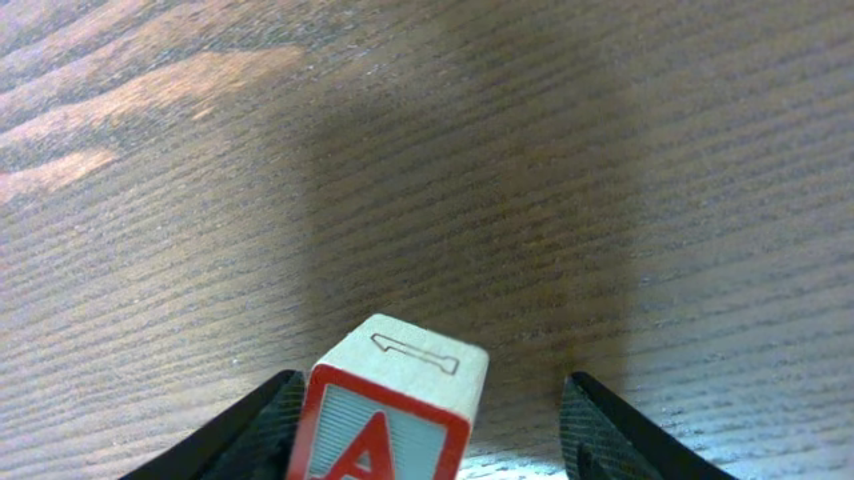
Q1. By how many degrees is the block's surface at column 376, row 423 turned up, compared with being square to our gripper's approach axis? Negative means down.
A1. 19

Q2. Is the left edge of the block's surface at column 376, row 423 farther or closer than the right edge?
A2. Farther.

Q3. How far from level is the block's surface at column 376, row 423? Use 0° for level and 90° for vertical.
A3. 1 degree.

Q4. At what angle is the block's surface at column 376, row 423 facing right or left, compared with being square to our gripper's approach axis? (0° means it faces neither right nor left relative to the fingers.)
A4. 12 degrees left.

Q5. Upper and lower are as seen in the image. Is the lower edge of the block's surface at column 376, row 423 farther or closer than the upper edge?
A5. Farther.

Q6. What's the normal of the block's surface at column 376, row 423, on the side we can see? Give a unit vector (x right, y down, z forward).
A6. x=-0.21, y=0.11, z=-0.97

